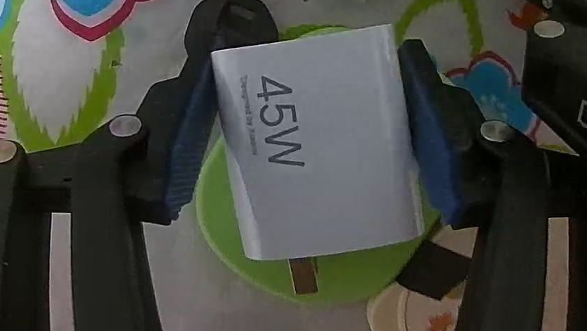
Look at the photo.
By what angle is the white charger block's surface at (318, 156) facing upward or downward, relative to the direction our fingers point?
upward by 37°
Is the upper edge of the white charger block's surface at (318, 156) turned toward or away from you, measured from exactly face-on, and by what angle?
toward me by 8°
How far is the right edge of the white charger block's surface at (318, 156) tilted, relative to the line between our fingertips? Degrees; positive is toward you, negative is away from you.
7
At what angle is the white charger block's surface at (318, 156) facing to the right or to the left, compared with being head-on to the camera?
to the left by 5°
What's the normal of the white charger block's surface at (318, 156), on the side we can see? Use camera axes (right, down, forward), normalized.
x=-0.14, y=0.16, z=-0.98
